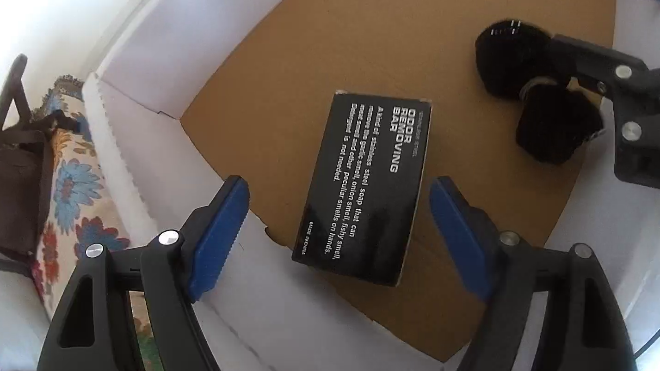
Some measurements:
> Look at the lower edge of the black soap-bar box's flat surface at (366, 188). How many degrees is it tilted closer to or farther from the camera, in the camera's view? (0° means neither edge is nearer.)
Closer by 6°
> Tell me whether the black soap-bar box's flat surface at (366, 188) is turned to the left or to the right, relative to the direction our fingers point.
Left
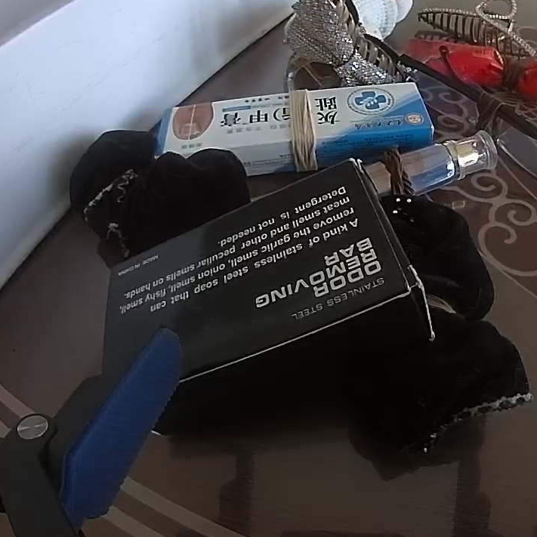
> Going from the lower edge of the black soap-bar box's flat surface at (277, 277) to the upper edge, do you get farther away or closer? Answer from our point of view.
Farther away
